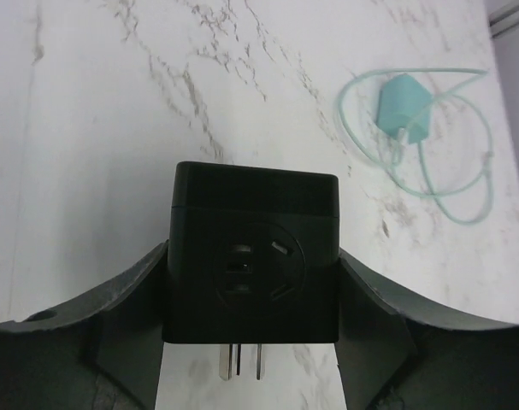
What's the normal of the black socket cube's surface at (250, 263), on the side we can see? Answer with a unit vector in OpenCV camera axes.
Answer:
x=0.14, y=-0.12, z=-0.98
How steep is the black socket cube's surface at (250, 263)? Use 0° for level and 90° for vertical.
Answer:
25°
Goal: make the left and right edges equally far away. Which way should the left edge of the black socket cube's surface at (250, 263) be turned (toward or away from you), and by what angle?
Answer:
turn it 6° away from me
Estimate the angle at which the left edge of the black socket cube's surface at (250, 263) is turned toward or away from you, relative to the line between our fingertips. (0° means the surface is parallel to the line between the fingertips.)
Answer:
7° toward
